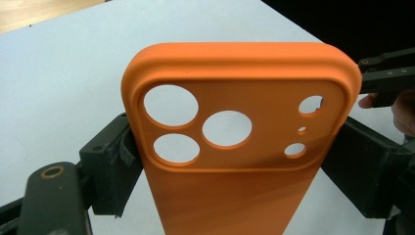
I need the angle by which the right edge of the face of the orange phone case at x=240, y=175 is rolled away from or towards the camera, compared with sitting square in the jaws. away from the camera by 1 deg
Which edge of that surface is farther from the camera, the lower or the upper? the lower edge
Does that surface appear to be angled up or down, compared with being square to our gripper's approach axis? down
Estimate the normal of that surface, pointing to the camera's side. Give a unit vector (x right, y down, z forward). [0.01, 0.60, -0.80]
